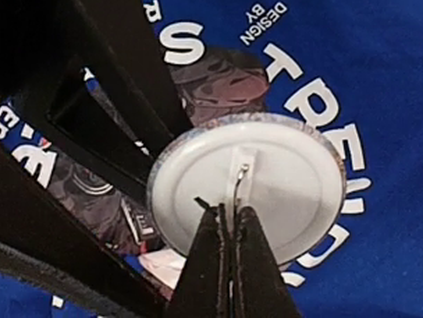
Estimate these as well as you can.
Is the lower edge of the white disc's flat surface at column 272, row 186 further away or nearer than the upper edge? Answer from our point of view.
further away
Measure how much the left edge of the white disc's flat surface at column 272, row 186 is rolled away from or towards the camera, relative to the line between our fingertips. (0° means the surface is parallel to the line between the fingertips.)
towards by 3 degrees
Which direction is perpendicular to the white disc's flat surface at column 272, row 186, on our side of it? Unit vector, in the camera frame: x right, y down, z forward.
x=0.02, y=0.52, z=-0.85
